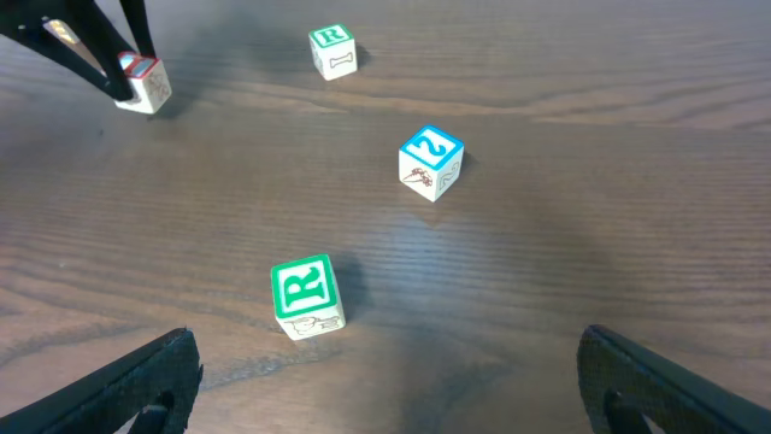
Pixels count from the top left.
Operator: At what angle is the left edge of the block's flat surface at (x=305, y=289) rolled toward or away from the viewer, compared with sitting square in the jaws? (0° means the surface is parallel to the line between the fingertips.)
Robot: away by 3 deg
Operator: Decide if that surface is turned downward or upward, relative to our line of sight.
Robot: up
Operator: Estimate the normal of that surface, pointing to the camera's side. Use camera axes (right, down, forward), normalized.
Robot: x=-0.05, y=-0.55, z=-0.83
